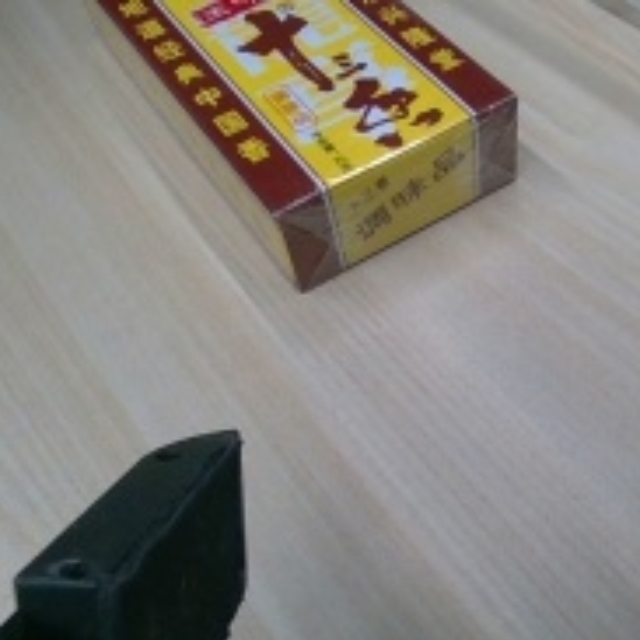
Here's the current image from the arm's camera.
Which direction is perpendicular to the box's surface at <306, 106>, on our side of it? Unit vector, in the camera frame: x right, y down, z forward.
[-0.18, -0.60, -0.78]

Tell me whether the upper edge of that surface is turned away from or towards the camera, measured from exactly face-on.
Away.

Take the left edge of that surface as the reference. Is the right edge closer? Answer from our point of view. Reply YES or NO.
YES

